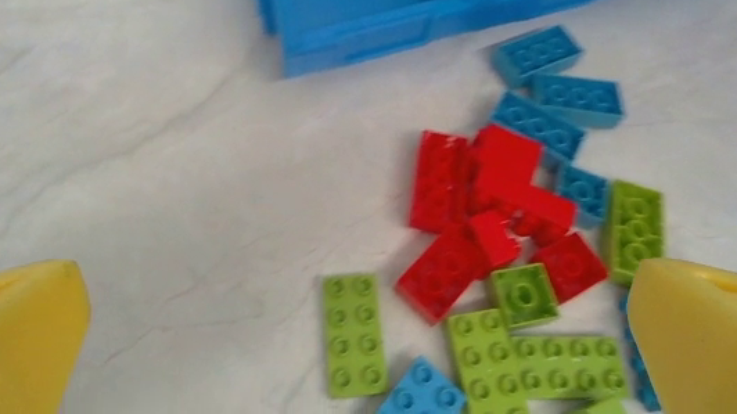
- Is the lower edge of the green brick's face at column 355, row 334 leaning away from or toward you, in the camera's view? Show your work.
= Normal (right, down, forward): x=0.11, y=-0.38, z=-0.92
Result: toward
